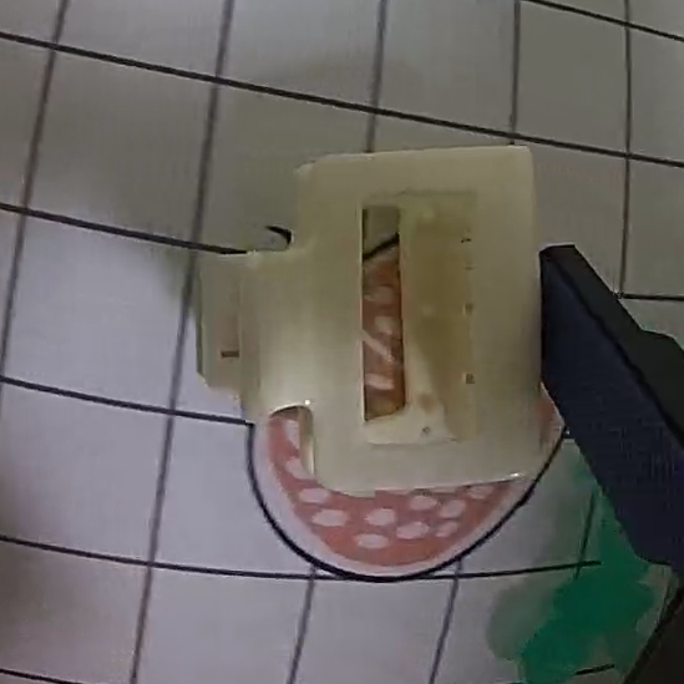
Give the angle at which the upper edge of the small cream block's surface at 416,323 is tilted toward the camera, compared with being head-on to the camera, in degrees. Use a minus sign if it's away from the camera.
5
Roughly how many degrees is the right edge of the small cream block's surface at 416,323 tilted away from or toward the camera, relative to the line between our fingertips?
3° toward the camera
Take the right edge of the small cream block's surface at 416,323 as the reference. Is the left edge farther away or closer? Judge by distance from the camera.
closer
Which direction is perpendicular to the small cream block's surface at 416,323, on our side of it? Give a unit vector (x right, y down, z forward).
(0.13, 0.11, -0.99)
